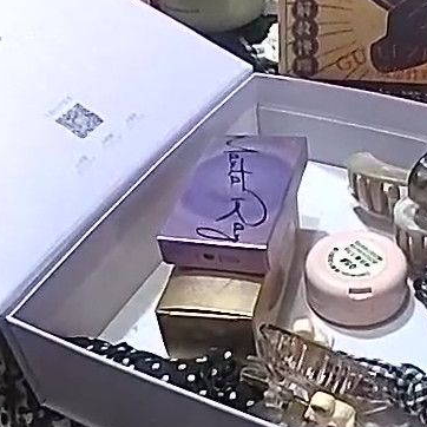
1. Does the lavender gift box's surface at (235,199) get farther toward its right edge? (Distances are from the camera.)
no
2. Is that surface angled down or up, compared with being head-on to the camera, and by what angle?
up by 53°
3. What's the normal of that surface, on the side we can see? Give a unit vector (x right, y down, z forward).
[-0.14, -0.78, -0.61]
